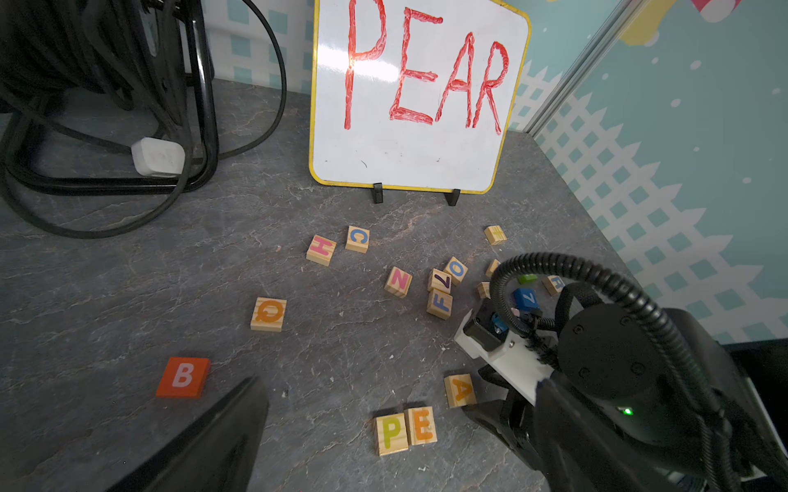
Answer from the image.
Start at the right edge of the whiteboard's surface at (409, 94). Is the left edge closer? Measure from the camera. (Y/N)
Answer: Y
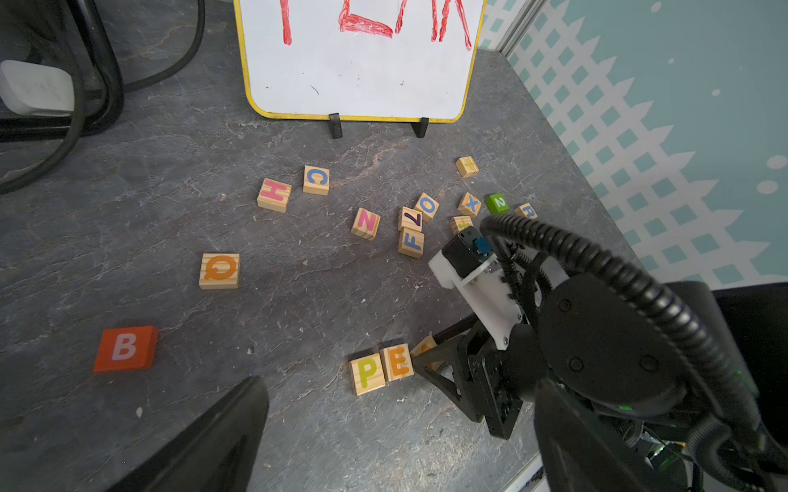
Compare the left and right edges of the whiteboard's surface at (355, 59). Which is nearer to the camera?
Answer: the left edge
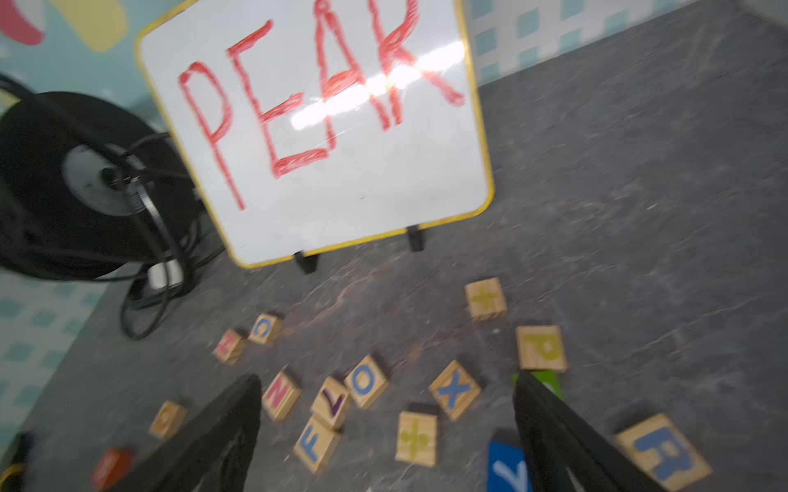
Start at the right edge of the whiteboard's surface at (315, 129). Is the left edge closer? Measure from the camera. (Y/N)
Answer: N
